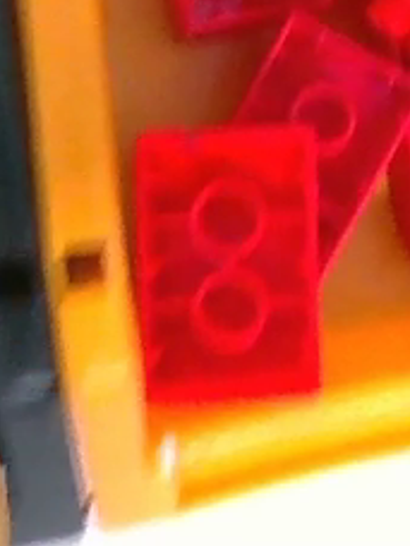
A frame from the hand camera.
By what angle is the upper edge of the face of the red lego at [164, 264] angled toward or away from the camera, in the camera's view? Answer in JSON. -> {"direction": "toward", "degrees": 5}
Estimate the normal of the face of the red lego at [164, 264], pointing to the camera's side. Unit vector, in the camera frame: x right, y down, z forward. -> [0.02, 0.10, -0.99]
